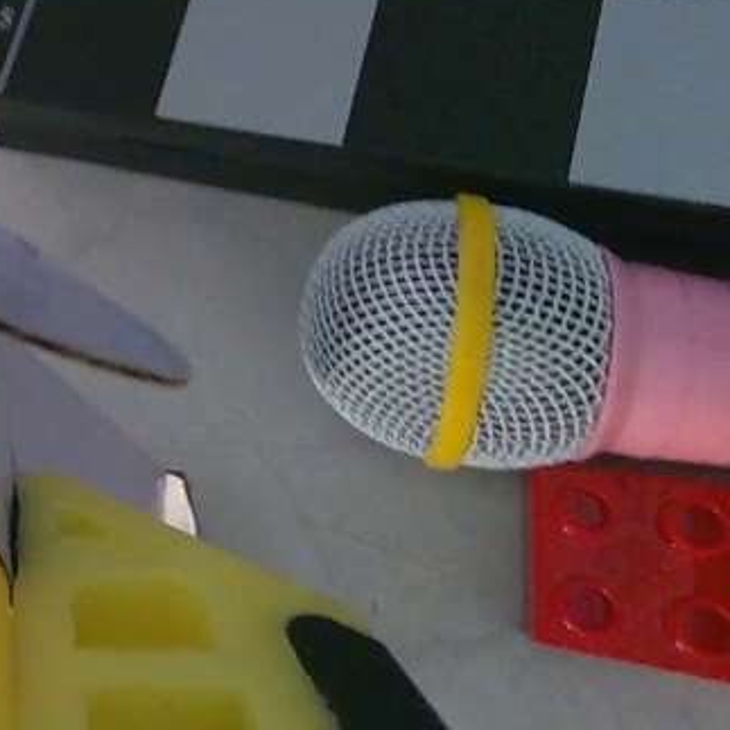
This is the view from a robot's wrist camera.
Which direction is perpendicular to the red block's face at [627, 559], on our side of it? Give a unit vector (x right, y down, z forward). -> (-0.09, -0.15, -0.99)
